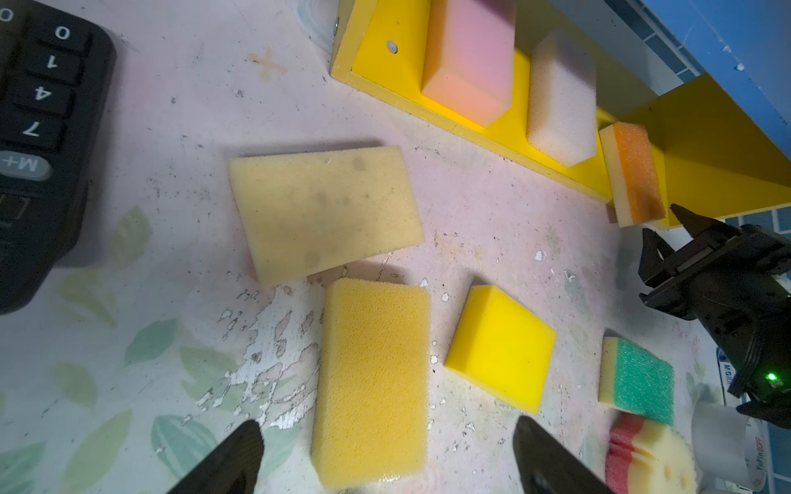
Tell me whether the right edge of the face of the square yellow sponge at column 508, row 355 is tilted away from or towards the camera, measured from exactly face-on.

Away.

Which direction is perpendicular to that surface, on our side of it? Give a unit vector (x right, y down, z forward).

[0.45, -0.15, -0.88]

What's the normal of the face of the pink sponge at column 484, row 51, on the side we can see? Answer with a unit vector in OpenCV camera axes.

[0.43, -0.17, -0.89]

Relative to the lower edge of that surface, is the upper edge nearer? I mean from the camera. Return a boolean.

False

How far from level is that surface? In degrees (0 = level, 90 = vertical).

2 degrees.

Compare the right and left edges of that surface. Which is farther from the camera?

Right.

